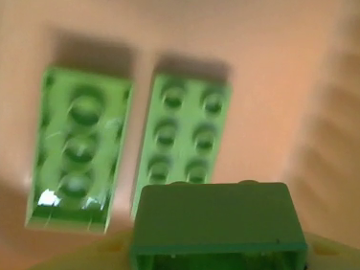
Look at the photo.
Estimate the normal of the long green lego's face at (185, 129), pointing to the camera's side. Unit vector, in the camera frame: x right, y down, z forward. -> [0.14, 0.37, -0.92]
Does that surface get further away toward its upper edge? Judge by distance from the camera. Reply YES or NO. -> NO
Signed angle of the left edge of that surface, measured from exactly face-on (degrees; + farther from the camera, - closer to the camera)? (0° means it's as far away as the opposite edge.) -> -9
